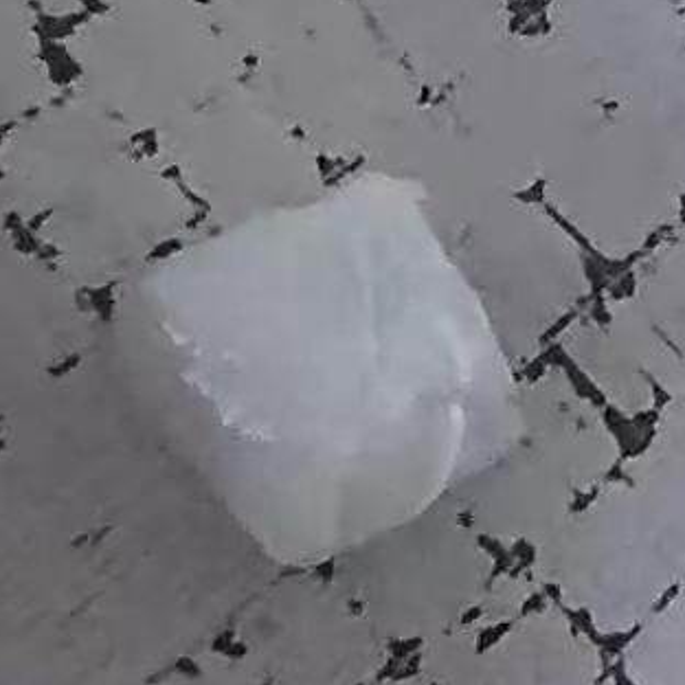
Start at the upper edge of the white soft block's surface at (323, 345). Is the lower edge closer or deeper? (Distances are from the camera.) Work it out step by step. Normal (right, down, forward): x=-0.01, y=-0.33, z=-0.94
Result: closer
